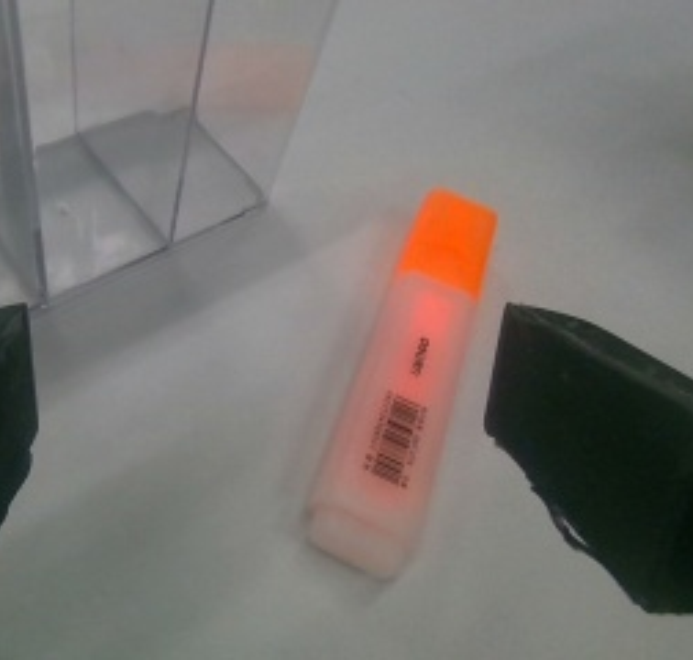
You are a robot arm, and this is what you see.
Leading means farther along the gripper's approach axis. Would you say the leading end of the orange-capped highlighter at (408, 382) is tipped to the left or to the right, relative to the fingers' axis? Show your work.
Ends: upper (463, 194); lower (353, 567)
Axis, lower to upper (right, down, forward): (0.28, -0.74, 0.61)
Fingers: (-0.23, -0.30, 0.93)
Result: To the right
